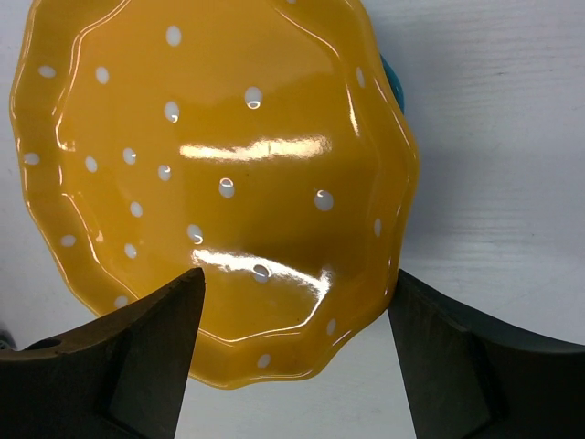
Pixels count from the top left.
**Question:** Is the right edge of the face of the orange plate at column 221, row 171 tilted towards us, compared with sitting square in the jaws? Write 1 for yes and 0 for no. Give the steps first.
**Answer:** Normal (right, down, forward): x=-0.33, y=0.22, z=-0.92
Line between the fingertips: x=1.00, y=-0.01, z=-0.01
Result: 1

